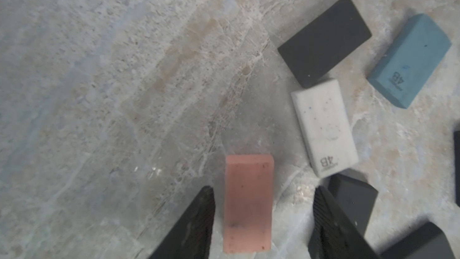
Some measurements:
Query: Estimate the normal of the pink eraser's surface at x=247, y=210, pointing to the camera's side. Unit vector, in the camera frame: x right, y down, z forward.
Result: x=-0.09, y=0.31, z=-0.95
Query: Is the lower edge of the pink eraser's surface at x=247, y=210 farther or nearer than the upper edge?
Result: Farther.
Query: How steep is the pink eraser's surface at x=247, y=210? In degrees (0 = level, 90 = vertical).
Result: 4°.
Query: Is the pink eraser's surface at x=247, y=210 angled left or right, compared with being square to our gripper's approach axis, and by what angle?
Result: Right by 4°.
